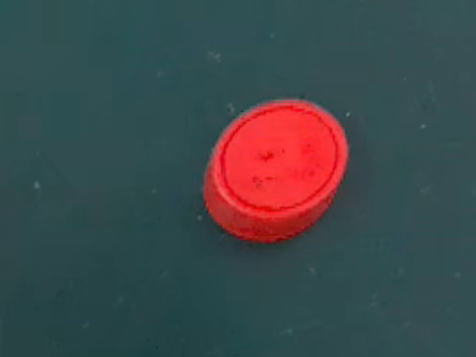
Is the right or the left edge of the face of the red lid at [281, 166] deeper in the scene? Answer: Right
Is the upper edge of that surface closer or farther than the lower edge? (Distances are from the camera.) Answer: Farther
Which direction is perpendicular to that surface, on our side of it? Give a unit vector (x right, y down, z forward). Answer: x=0.13, y=-0.44, z=-0.89
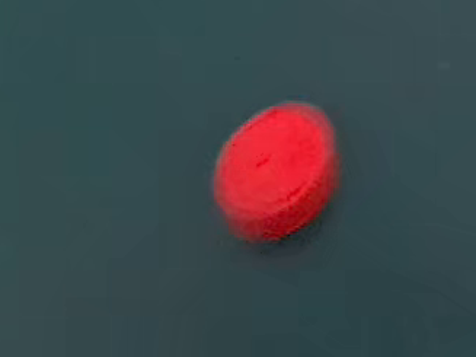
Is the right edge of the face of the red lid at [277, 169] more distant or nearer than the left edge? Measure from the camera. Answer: Nearer
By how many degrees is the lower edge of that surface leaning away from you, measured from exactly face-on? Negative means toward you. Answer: -34
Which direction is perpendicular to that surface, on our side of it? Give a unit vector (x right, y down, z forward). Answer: x=-0.24, y=-0.54, z=-0.81
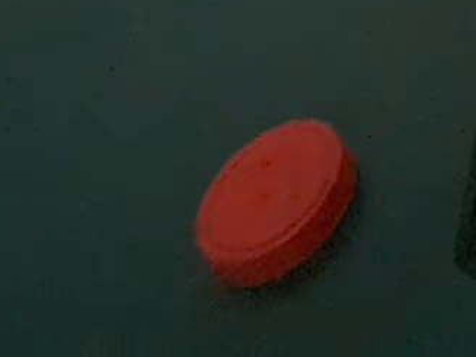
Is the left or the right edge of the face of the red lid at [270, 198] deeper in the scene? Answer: Left
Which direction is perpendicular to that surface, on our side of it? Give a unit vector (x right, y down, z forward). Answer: x=-0.40, y=-0.46, z=-0.79
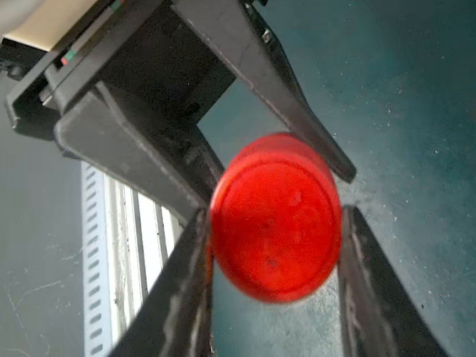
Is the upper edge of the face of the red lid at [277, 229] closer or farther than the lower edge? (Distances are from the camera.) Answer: Closer
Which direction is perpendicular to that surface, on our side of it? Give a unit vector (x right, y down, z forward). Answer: x=-0.14, y=0.31, z=-0.94
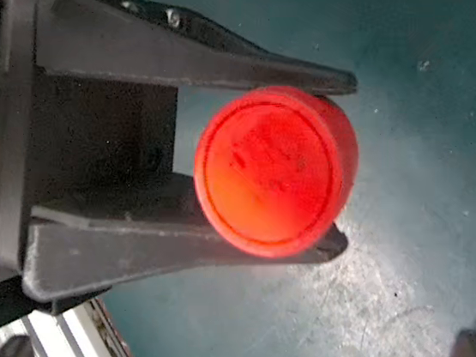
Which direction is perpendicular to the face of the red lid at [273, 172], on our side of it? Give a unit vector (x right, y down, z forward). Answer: x=-0.21, y=-0.03, z=-0.98
